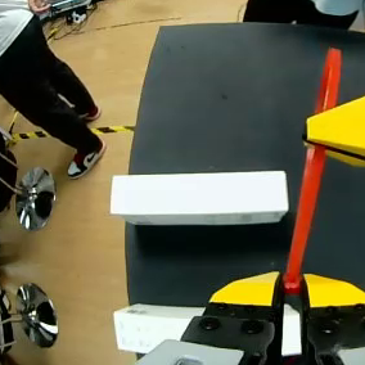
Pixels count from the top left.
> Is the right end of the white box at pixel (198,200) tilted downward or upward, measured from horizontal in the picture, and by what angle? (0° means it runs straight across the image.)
1 degree up
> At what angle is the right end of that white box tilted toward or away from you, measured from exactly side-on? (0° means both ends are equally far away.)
9 degrees toward
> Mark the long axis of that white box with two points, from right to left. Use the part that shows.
(286,197) and (110,199)
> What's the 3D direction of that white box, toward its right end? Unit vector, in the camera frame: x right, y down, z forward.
[0.98, -0.02, -0.20]
